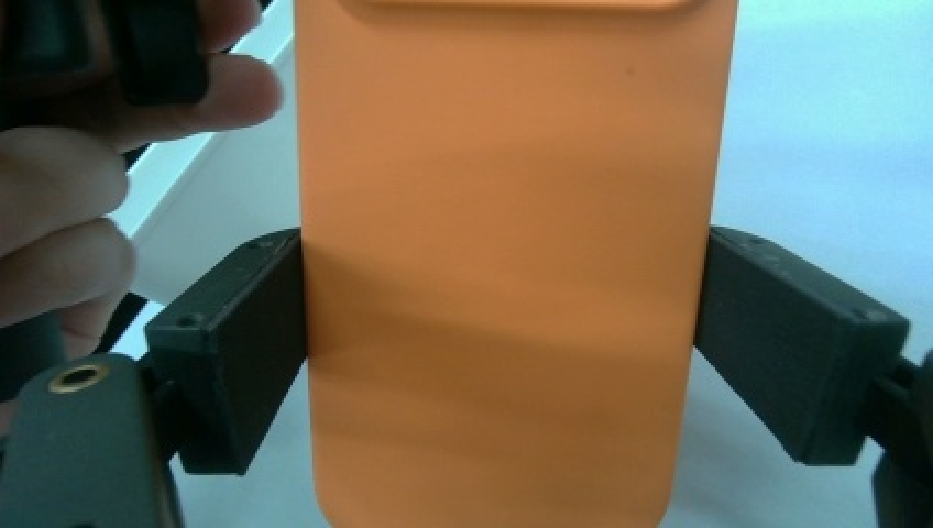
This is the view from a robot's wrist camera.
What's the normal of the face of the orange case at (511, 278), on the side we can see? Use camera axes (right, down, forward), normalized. (-0.04, 0.18, -0.98)
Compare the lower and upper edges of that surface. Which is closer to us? Upper
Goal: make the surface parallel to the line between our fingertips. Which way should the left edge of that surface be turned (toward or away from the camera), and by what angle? Turn it toward the camera by 3 degrees
